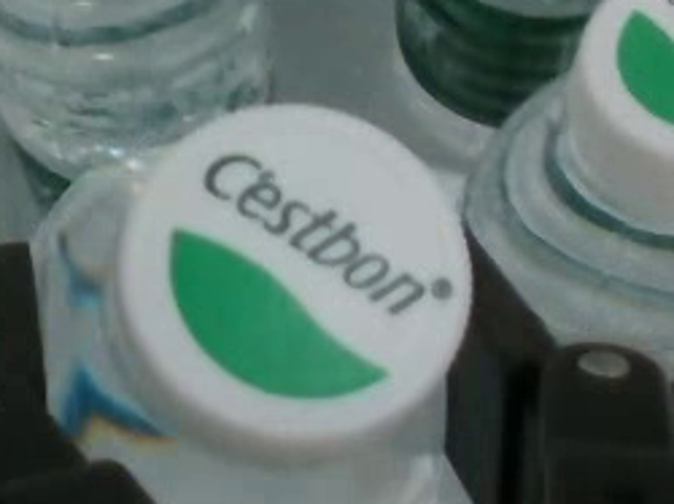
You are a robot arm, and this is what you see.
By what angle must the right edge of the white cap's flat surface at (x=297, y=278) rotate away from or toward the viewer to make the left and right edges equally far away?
Turn it toward the viewer by 5 degrees.
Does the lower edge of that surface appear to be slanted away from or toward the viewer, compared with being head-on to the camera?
Toward.
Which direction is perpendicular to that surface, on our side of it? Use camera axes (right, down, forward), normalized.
(0.11, -0.35, -0.93)
